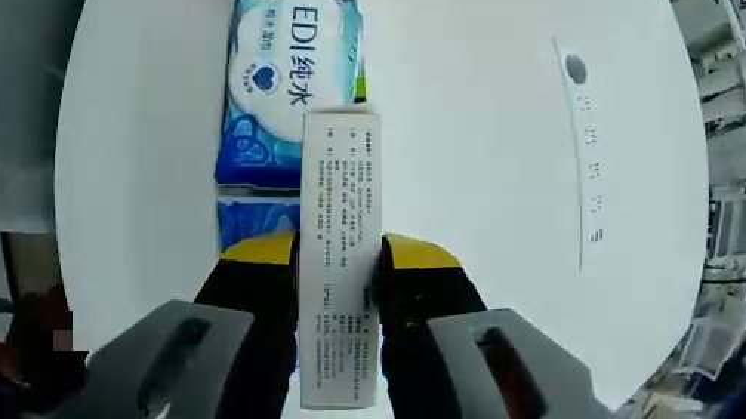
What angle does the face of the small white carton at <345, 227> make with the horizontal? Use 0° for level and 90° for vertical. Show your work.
Normal (right, down, forward): x=0.15, y=0.00, z=-0.99
Up: x=0.22, y=0.07, z=-0.97
Result: 6°.
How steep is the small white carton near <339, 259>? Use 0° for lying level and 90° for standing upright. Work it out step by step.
Ends: lower <335, 410>; upper <343, 104>
Axis, upper to lower (right, down, forward): x=-0.01, y=1.00, z=0.01
Up: x=0.22, y=0.07, z=-0.97
Result: 4°.
